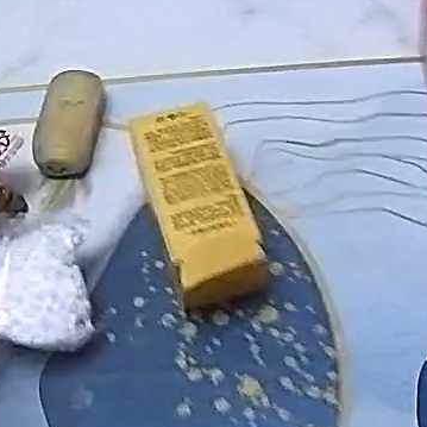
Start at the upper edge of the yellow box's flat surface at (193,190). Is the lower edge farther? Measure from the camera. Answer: no
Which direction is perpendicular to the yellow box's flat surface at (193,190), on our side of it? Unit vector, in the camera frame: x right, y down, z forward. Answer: x=-0.09, y=-0.61, z=-0.79
